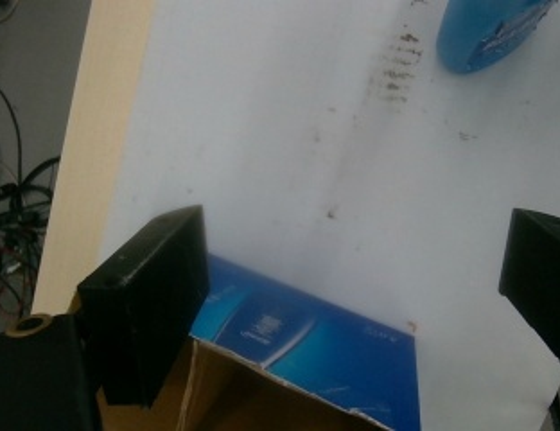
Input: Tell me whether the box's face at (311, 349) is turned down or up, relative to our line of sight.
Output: up
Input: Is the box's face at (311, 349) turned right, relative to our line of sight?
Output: yes
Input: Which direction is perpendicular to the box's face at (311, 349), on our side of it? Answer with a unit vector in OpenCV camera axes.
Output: (0.32, -0.93, -0.18)
